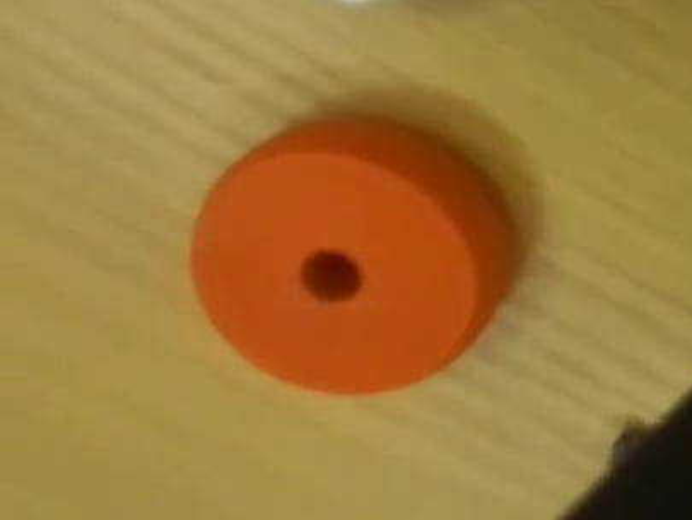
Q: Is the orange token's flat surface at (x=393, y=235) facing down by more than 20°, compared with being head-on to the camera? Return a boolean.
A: True
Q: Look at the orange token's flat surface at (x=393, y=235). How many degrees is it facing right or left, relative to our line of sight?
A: Left by 26°
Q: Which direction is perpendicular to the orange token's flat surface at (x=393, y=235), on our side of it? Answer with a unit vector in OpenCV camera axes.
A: [-0.42, 0.45, -0.79]
